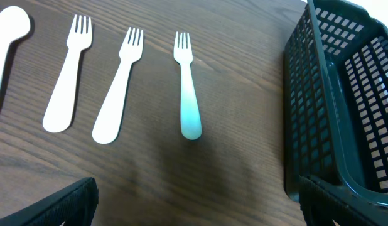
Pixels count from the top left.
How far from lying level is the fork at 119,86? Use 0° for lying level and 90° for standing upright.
0 degrees
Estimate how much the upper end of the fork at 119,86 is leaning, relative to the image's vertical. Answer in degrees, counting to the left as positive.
-17
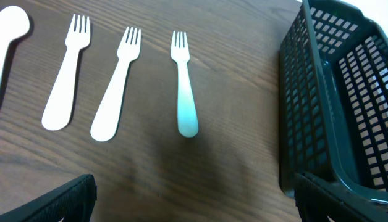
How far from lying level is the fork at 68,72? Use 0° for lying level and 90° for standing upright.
0 degrees
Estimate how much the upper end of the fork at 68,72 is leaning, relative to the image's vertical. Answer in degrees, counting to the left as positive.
-14
